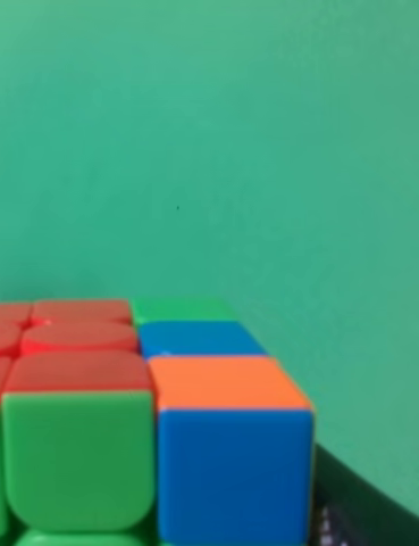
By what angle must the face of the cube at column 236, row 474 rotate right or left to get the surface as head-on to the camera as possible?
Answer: Turn it 11° left
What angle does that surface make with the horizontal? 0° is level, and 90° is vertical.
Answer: 33°
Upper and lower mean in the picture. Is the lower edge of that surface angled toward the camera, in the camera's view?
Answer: No
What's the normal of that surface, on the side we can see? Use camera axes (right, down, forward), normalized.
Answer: (0.16, 0.17, -0.97)
